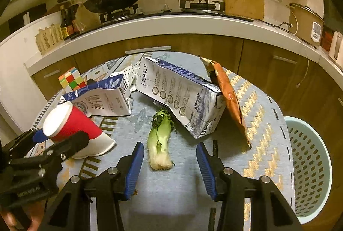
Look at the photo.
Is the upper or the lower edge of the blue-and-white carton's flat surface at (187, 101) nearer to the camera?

Upper

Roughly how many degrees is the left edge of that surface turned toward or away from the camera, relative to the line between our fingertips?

Away by 54 degrees

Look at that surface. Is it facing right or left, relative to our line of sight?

Left

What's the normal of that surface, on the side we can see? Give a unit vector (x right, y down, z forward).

[-0.81, 0.16, -0.56]

